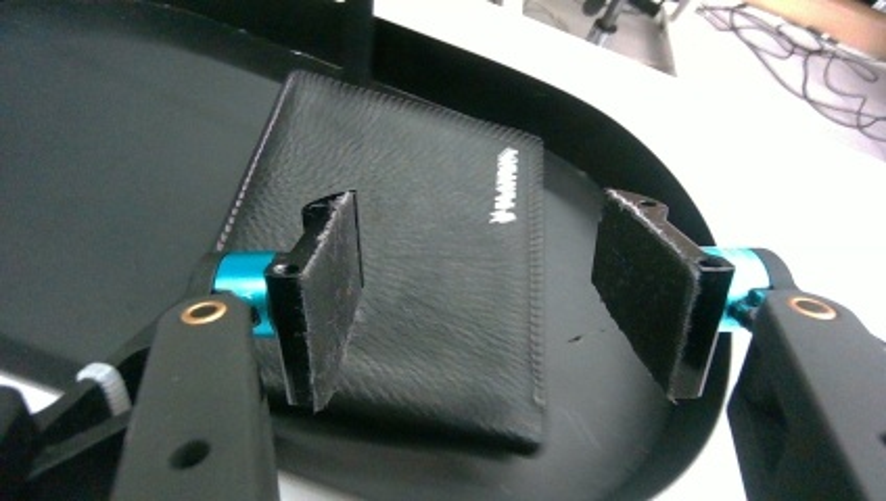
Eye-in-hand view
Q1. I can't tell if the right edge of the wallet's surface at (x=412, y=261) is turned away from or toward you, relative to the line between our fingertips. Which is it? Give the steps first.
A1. Normal (right, down, forward): (0.23, -0.52, -0.83)
Line between the fingertips: (1.00, 0.01, 0.01)
Result: away

